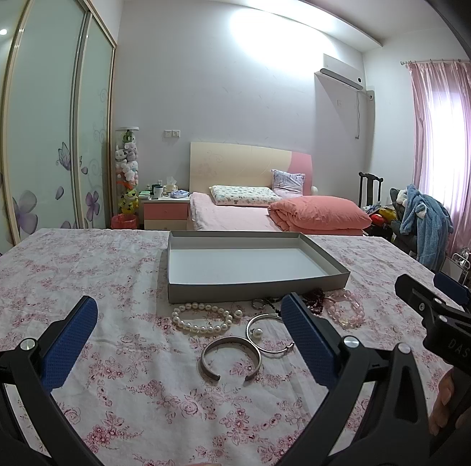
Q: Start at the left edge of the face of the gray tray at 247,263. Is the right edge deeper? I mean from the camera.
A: Yes.
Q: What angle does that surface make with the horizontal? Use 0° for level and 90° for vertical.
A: 1°.
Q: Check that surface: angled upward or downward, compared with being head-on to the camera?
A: Upward.
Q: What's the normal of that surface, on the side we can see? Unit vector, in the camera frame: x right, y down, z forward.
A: (0.11, -0.92, -0.37)
